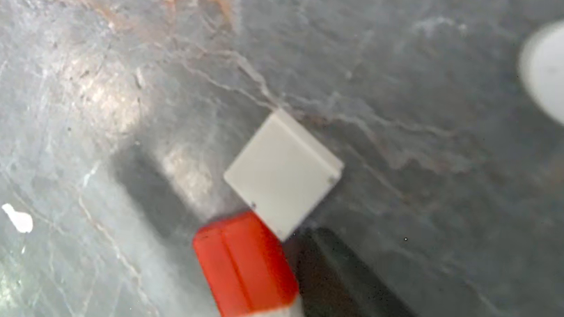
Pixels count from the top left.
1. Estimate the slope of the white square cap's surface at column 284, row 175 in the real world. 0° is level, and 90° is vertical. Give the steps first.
Normal (right, down, forward): [-0.24, 0.32, -0.92]
Up: [-0.21, 0.29, -0.94]
Result: 3°
